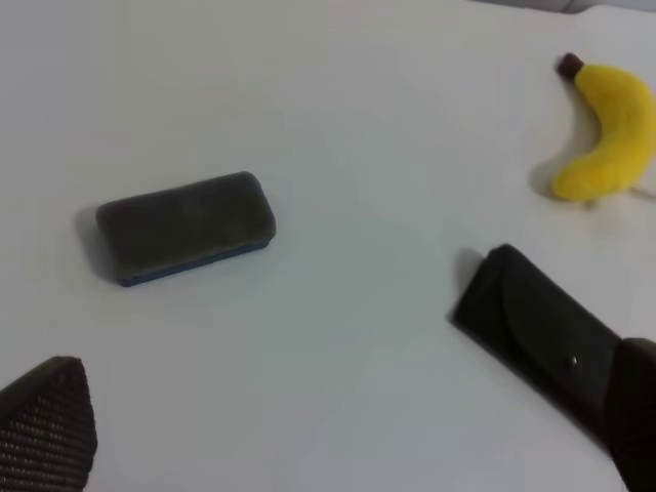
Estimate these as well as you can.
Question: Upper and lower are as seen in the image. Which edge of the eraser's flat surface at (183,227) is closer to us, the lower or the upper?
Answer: The lower edge

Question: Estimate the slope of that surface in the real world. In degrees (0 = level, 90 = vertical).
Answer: 2 degrees

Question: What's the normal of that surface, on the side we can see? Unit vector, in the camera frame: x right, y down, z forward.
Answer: (0.31, -0.39, -0.87)

